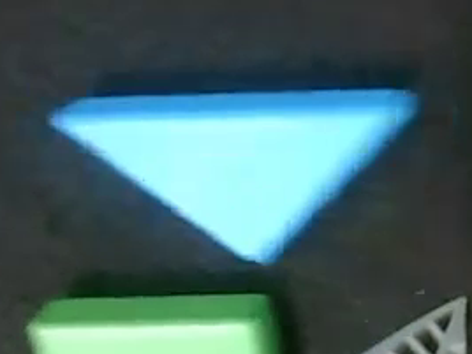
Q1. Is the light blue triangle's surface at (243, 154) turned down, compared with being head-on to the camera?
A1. yes

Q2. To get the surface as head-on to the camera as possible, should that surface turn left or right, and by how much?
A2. turn it 21° right

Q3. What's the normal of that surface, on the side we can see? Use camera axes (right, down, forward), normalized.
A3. (-0.33, 0.45, -0.83)

